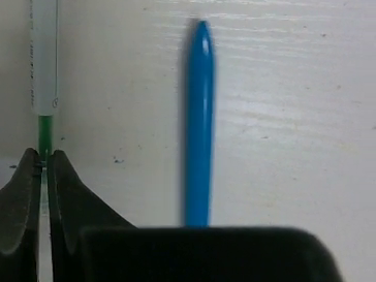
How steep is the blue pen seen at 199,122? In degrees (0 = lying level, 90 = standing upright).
1°.

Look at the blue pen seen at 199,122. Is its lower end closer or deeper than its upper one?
Deeper.

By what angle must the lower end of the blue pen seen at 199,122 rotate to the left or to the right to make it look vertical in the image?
Turn it to the right by 2°.

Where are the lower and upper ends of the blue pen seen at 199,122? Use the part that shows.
196,227 and 202,21

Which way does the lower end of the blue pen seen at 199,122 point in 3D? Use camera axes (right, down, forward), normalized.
(-0.03, 0.88, 0.47)

